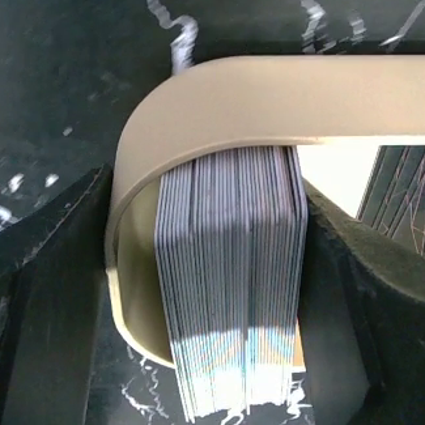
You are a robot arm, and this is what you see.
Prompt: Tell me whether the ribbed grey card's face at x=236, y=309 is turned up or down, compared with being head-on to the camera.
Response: Down

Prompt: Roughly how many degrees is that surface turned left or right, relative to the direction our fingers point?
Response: Right by 4 degrees

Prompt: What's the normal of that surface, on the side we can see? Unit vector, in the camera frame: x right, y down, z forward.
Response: [0.06, 0.66, -0.75]

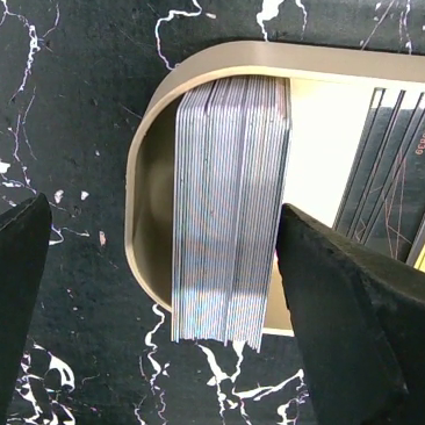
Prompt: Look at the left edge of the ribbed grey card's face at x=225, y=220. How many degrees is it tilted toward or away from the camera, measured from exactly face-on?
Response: Toward the camera by 3 degrees

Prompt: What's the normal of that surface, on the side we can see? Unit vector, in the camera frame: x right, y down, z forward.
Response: [0.01, 0.55, -0.84]

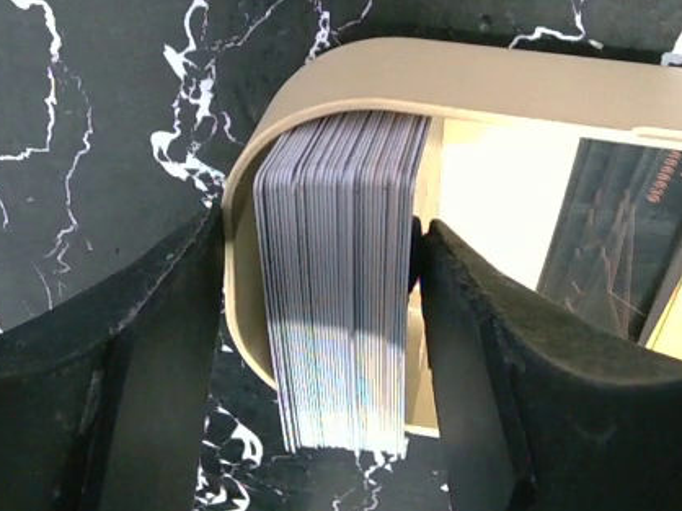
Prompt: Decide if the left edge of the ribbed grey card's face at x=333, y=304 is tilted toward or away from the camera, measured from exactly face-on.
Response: Away from the camera

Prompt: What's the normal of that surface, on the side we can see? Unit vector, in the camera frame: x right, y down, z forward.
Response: [-0.17, 0.61, -0.77]

